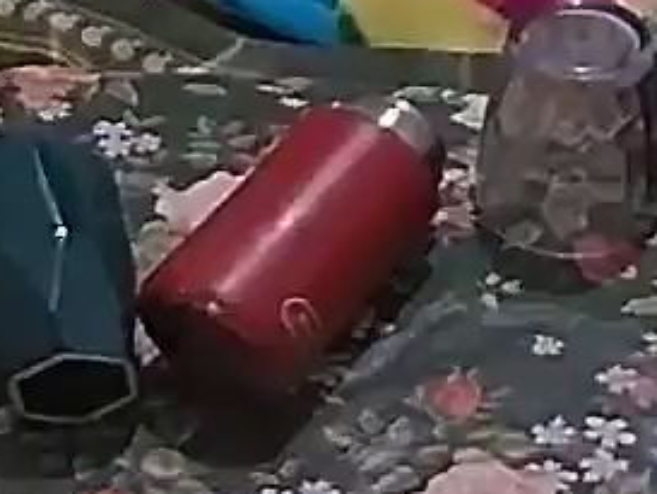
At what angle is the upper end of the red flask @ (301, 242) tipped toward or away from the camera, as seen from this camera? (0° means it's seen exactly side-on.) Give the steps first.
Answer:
Ends: upper (409, 100); lower (191, 380)
Axis, lower to upper (right, down, forward): x=0.49, y=-0.68, z=0.54
Result: Away from the camera by 33 deg.
